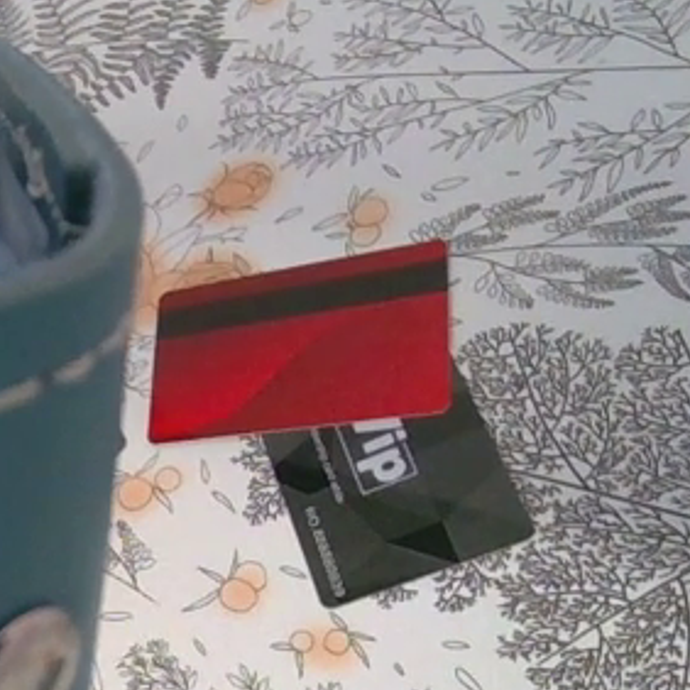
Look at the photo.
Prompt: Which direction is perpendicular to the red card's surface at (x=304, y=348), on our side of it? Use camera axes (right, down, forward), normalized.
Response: (-0.23, -0.47, -0.85)

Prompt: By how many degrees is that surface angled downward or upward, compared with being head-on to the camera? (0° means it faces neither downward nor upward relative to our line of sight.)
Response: 29° upward

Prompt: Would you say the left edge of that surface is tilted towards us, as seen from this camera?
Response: Nope

